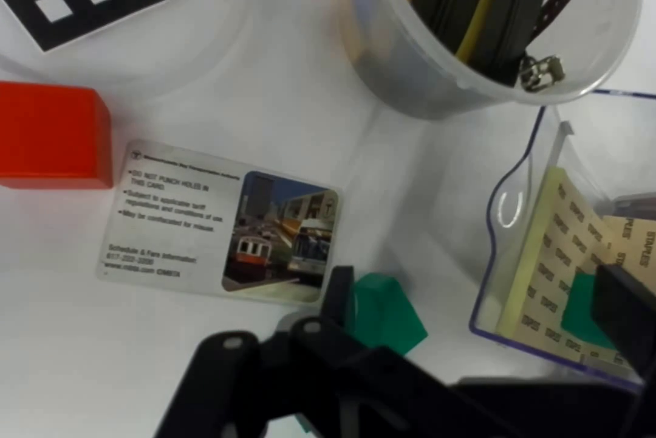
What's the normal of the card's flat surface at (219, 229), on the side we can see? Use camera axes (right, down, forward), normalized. (0.27, -0.03, -0.96)
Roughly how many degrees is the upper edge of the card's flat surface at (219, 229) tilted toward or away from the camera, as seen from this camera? 0°
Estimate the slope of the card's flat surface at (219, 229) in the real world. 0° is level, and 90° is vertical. 0°
